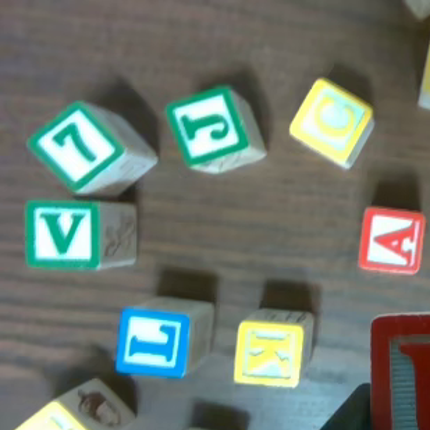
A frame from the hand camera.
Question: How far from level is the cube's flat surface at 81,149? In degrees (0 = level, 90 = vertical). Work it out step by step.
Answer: Normal (right, down, forward): (-0.36, -0.02, -0.93)
Up: (-0.35, -0.01, -0.94)
Result: 1 degree

